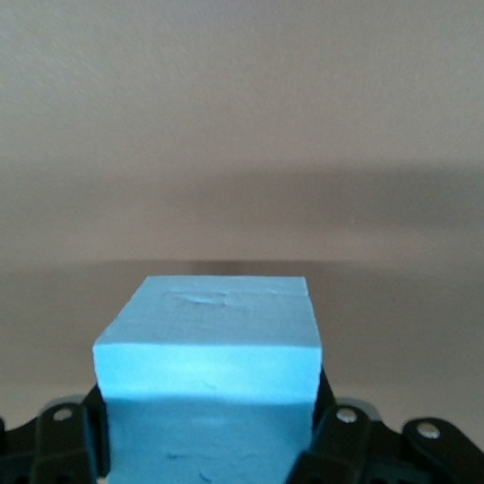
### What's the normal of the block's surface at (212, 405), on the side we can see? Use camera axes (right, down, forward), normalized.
x=-0.01, y=0.20, z=-0.98

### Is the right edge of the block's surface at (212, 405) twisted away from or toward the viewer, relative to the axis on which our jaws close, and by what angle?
0°

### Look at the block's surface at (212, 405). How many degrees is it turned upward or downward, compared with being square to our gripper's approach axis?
1° down

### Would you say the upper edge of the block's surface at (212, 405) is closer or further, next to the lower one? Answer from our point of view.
closer

